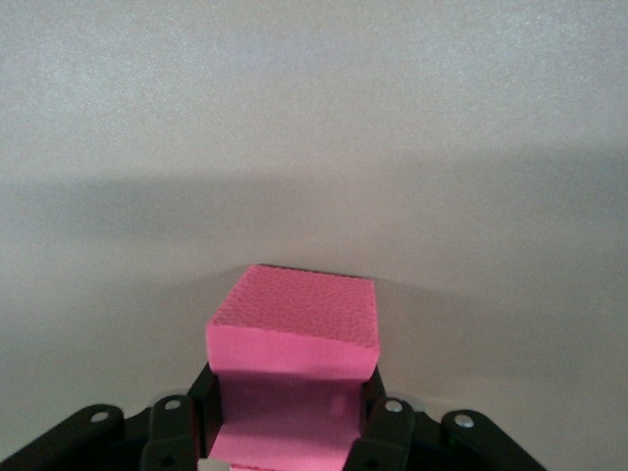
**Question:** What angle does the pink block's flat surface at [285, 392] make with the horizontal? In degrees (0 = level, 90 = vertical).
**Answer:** 2°

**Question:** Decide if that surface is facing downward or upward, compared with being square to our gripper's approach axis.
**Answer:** down

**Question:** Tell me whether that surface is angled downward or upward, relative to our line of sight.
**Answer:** down

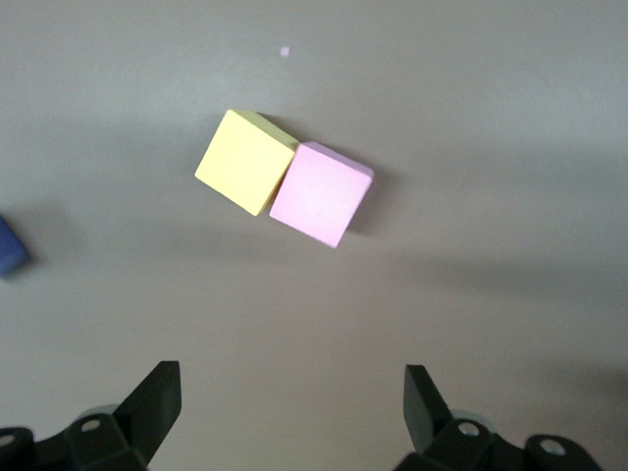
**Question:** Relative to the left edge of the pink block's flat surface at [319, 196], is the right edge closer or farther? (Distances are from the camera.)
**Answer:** closer

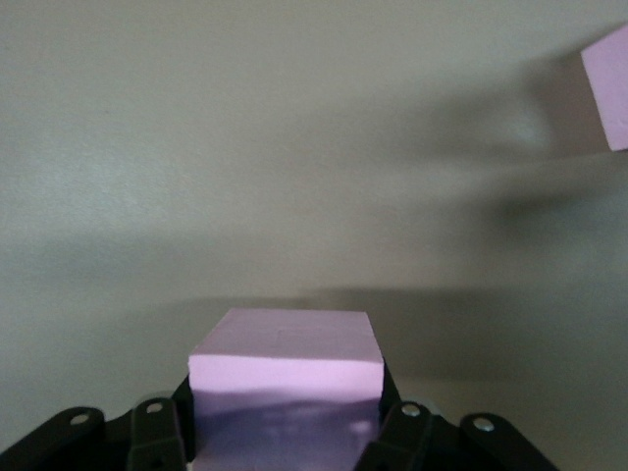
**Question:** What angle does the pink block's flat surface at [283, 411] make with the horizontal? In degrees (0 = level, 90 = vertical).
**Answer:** 1°

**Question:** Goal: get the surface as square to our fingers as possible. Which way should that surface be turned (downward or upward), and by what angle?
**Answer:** 0°

